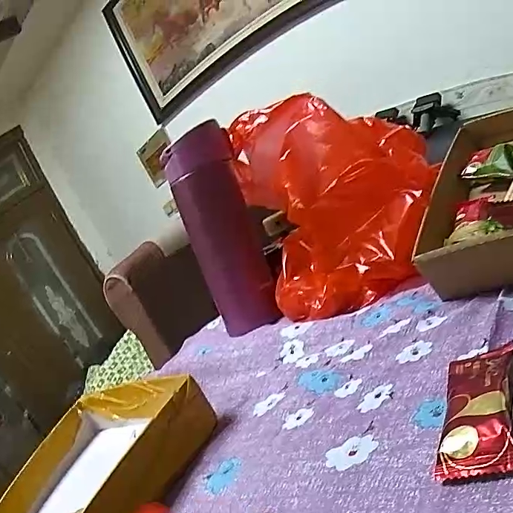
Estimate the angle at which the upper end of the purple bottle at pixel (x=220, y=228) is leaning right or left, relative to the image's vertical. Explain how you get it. Ends: upper (x=185, y=130); lower (x=260, y=328)
Result: 21 degrees left.
